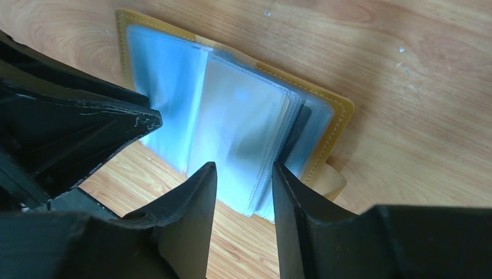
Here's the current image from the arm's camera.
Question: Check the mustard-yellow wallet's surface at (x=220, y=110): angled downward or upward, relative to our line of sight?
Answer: Down

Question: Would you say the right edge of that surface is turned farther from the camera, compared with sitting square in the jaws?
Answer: No

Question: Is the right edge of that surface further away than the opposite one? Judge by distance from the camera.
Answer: No

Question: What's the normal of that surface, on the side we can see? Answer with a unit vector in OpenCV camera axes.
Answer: (-0.46, 0.33, -0.83)

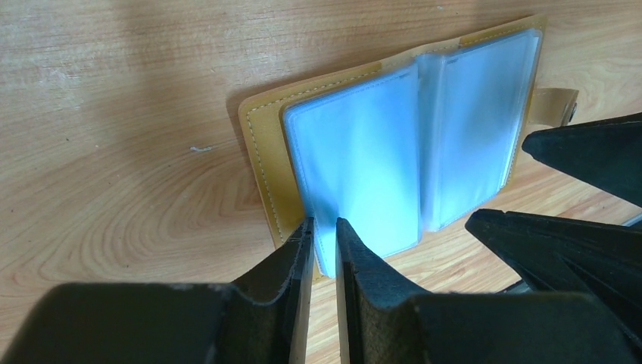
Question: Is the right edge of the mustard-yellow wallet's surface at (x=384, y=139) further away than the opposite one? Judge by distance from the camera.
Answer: Yes

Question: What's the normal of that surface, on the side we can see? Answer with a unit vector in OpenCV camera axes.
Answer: (0.40, 0.41, -0.82)

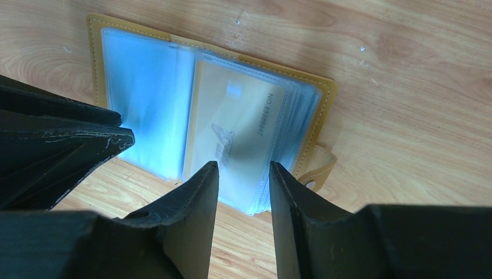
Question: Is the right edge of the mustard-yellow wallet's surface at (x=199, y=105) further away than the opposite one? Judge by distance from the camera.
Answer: No

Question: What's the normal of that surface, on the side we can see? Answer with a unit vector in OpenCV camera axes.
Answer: (-0.34, 0.37, -0.86)

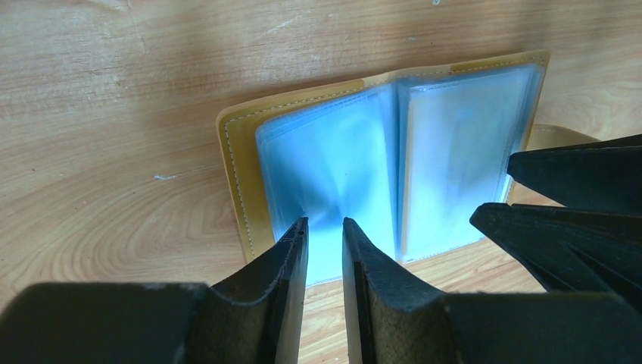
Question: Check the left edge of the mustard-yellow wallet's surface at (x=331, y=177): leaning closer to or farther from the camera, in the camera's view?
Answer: Closer

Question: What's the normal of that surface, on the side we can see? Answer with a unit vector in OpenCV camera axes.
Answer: (0.30, 0.45, -0.84)

